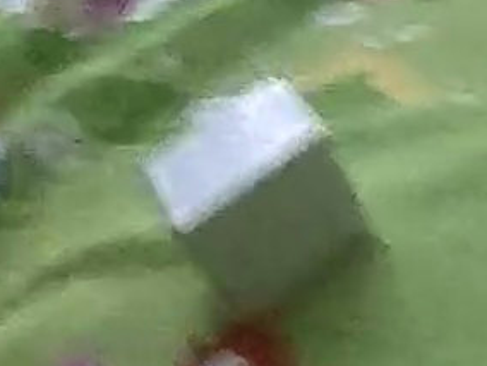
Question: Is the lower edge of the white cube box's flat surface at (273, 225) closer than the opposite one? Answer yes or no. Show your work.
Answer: Normal (right, down, forward): x=0.31, y=0.50, z=-0.81
Result: no

